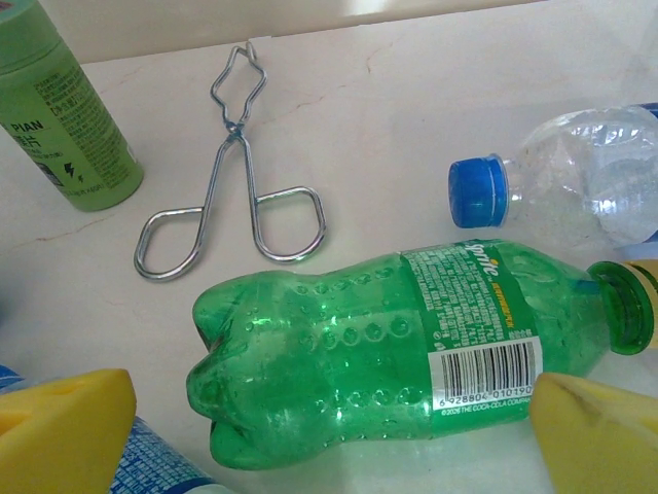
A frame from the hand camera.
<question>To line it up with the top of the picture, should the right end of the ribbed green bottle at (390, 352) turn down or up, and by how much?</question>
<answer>turn it 15 degrees down</answer>
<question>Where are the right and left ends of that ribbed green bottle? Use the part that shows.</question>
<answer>(607, 294) and (188, 404)</answer>
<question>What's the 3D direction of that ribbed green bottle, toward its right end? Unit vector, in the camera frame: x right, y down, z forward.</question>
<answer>[0.97, -0.25, 0.00]</answer>
